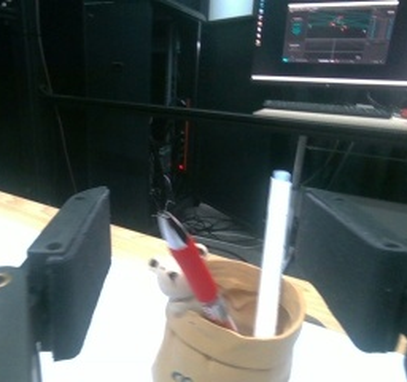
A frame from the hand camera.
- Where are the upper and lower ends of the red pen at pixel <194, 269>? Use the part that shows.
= <163, 210> and <228, 334>
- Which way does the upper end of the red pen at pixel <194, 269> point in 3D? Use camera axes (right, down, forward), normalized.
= x=-0.32, y=-0.76, z=-0.57
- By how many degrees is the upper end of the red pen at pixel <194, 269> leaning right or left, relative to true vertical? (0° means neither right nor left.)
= 23° left
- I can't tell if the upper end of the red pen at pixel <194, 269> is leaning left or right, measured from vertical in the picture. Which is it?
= Left
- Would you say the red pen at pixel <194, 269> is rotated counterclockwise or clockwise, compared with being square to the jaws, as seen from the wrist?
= Counterclockwise
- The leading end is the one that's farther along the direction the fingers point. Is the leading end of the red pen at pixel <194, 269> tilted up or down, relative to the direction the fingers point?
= Down
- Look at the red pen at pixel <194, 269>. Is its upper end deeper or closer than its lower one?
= Closer
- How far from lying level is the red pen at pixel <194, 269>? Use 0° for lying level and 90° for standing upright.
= 61°
